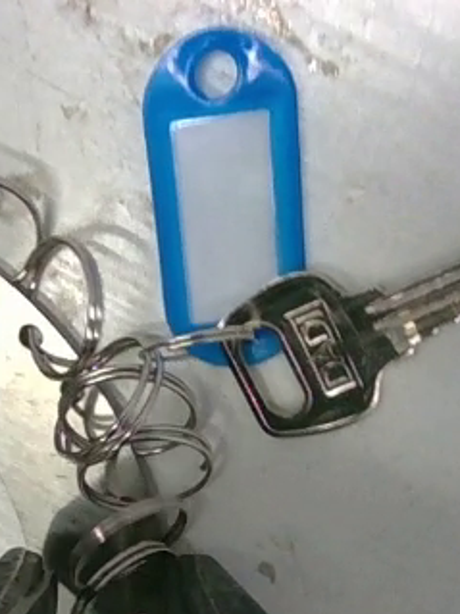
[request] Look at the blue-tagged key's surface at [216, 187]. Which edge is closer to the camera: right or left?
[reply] the right edge
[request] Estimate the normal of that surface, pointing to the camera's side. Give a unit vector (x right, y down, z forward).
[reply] [-0.21, 0.19, -0.96]
